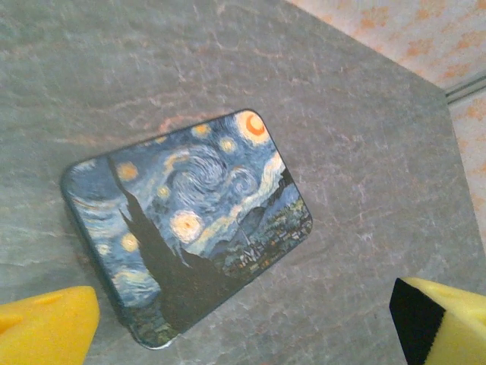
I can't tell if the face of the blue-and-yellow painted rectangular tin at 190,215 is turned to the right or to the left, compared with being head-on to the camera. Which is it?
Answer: right
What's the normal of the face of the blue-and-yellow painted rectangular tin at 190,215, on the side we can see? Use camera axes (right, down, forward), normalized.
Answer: (0.51, -0.26, -0.82)
